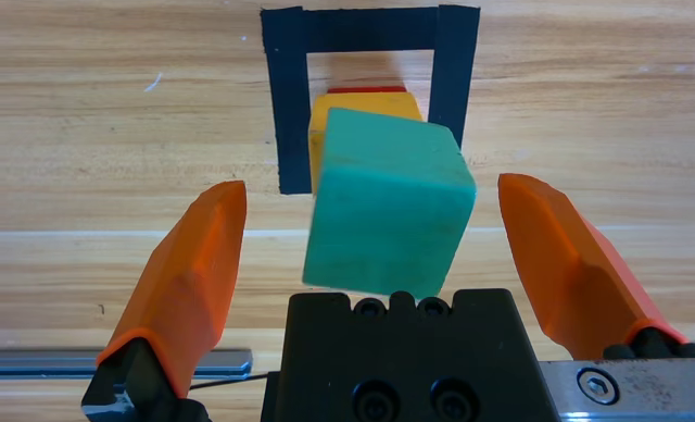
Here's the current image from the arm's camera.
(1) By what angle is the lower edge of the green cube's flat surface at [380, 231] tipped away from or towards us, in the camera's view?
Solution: away by 35°
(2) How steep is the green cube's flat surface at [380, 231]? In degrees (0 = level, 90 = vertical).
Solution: 5°
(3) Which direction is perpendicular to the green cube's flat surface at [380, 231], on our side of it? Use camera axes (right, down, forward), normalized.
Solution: [-0.03, 0.53, -0.85]
